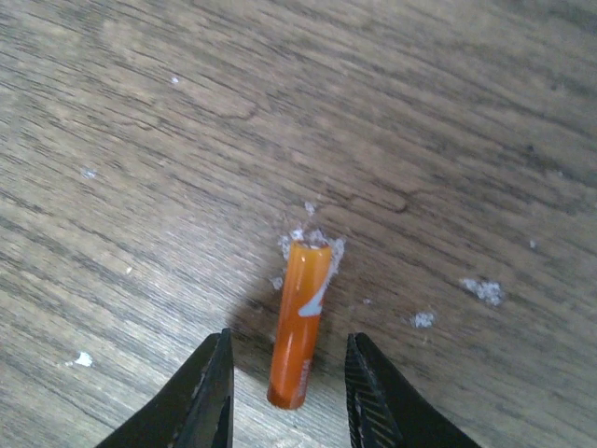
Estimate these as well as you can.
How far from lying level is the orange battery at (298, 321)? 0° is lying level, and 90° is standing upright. 0°
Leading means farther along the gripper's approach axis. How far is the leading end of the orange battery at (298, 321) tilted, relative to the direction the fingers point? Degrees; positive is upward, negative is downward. 75
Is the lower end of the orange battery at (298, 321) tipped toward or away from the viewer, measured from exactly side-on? Away
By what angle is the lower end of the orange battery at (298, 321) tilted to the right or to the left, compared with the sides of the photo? Left by 10°
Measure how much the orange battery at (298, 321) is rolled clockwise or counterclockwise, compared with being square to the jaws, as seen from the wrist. CW by 10°
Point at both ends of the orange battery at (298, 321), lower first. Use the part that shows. (282, 408) and (312, 243)
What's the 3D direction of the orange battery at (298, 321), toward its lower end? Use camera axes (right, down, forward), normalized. (-0.17, 0.97, 0.17)
